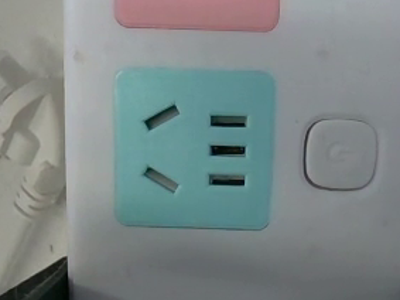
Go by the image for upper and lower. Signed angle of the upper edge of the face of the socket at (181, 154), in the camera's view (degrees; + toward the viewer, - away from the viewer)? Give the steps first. Normal (right, down, forward): (-0.10, 0.05, -0.99)
Result: 3
